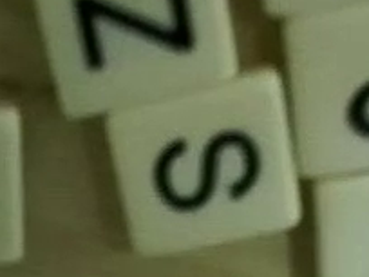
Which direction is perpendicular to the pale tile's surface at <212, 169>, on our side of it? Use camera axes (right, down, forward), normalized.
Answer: [0.10, 0.38, -0.92]
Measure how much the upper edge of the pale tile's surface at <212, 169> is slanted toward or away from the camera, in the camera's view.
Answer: 24 degrees toward
